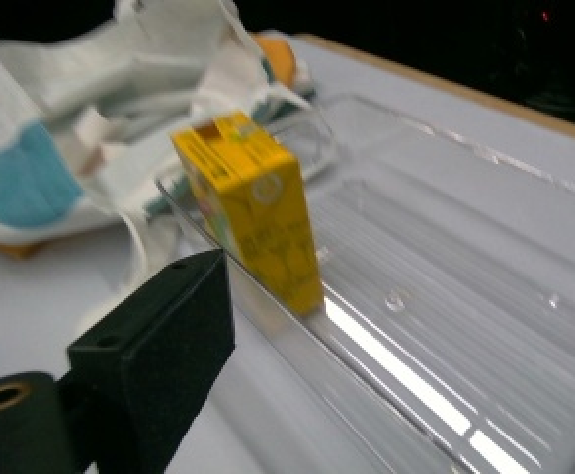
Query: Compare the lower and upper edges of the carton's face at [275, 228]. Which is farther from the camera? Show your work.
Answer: Normal (right, down, forward): x=0.48, y=0.53, z=-0.70
Result: lower
